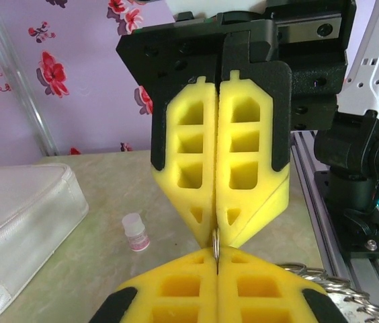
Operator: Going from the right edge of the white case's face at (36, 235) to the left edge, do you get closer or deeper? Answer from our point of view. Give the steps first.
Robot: Normal (right, down, forward): (0.96, -0.06, -0.26)
Result: Closer
